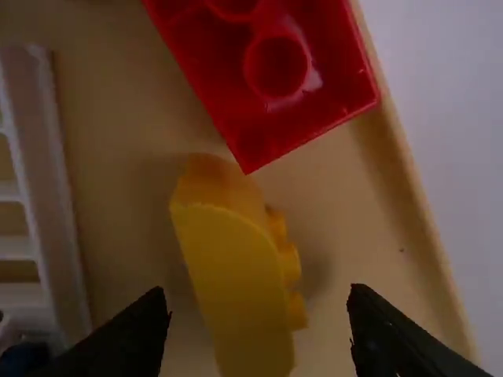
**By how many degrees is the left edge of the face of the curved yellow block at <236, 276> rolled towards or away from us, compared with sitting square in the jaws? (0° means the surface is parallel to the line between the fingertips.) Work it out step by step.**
Normal (right, down, forward): x=0.06, y=0.42, z=-0.91
Line between the fingertips: x=1.00, y=-0.01, z=-0.03
Result: 5 degrees towards us

